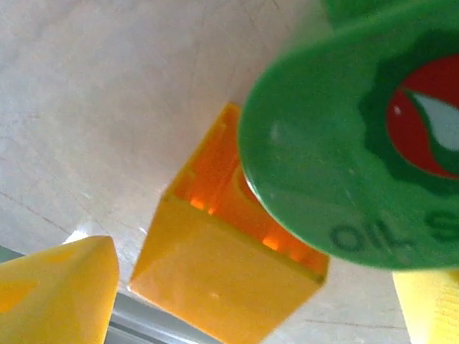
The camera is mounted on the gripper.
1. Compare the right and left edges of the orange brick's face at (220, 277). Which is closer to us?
Right
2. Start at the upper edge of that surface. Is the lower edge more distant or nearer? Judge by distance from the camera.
More distant
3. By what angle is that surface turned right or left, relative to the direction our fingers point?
15 degrees left
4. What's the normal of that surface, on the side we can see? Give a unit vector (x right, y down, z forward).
(-0.30, 0.52, -0.80)
